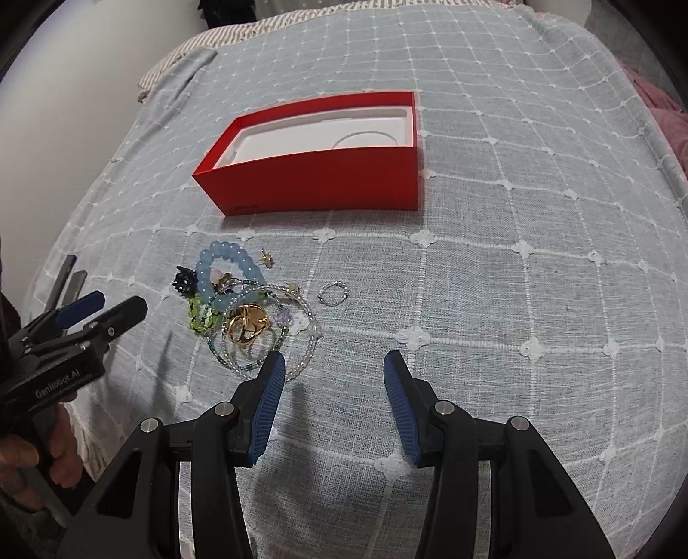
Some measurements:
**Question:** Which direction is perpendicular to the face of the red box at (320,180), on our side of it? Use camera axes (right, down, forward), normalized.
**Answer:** x=-0.19, y=0.88, z=-0.44

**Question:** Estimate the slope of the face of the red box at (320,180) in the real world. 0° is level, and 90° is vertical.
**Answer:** 89°

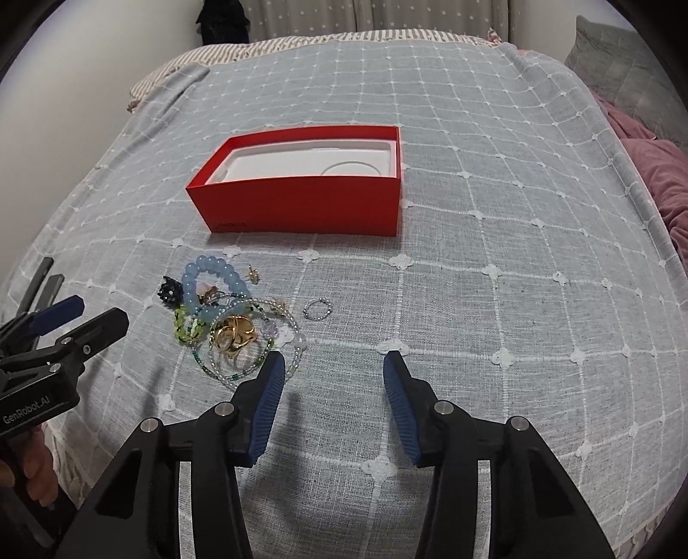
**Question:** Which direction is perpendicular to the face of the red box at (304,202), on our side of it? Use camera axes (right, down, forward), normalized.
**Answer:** x=-0.15, y=0.82, z=-0.56

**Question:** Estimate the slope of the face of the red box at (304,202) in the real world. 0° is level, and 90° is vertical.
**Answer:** 89°

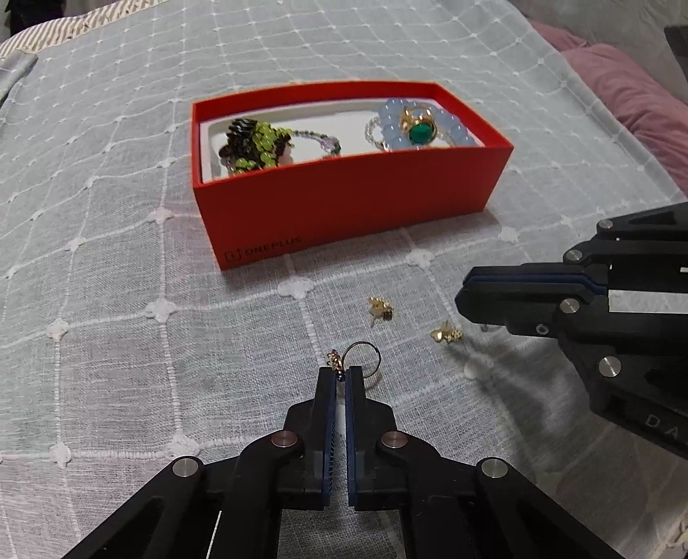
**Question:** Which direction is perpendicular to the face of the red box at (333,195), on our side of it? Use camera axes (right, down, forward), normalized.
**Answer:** x=0.35, y=0.79, z=-0.50

